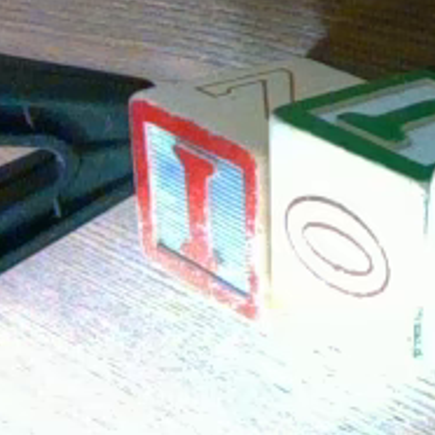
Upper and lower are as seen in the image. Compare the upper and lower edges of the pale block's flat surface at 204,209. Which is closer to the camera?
Upper.
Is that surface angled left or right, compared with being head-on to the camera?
Left.
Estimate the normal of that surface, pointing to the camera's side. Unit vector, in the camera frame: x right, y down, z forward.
[-0.78, 0.36, -0.51]
